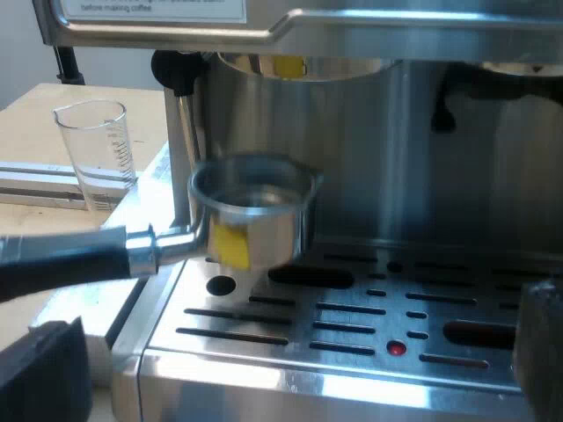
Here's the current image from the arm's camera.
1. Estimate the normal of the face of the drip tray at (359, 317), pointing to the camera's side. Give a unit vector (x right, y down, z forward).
x=-0.02, y=-0.82, z=-0.57
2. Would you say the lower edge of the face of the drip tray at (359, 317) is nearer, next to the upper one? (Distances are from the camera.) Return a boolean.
True
